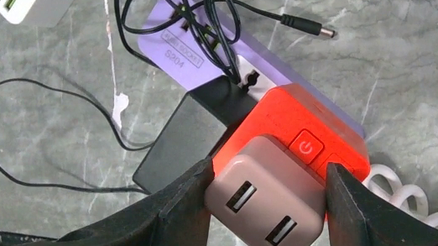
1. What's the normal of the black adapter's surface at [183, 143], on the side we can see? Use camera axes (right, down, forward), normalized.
(-0.39, 0.08, -0.92)
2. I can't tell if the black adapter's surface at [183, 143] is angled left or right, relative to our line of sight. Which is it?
left
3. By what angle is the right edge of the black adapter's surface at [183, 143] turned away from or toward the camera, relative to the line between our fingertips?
12 degrees toward the camera
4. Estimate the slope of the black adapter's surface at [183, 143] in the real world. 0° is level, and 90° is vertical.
7 degrees
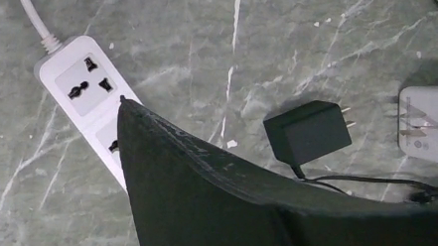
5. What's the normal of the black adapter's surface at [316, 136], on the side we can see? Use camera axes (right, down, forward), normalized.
(0.47, 0.17, -0.87)
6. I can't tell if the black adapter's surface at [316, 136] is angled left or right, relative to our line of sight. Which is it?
right
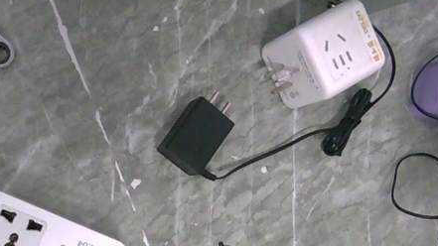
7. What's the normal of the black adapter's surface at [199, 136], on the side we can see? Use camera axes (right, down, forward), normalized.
(0.43, -0.10, -0.89)
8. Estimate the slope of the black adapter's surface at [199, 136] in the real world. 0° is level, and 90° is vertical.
1 degree
